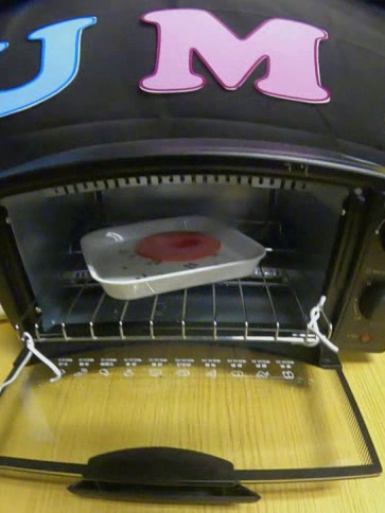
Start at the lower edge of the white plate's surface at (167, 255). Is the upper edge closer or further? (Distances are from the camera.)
further
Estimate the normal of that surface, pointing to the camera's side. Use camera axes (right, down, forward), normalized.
(0.00, -0.86, -0.50)
